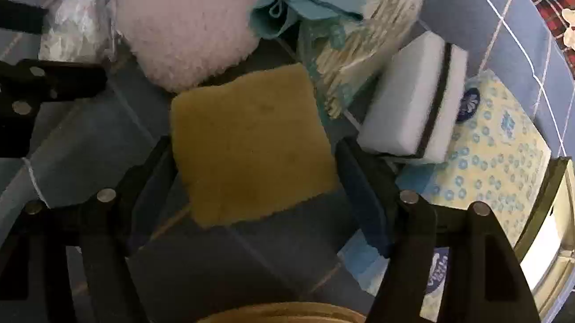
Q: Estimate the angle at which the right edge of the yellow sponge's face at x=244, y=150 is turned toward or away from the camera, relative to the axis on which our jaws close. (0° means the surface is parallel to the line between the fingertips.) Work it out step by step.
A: Normal (right, down, forward): (0.17, 0.05, -0.98)
Line between the fingertips: (0.99, -0.02, 0.12)
Result: 3 degrees away
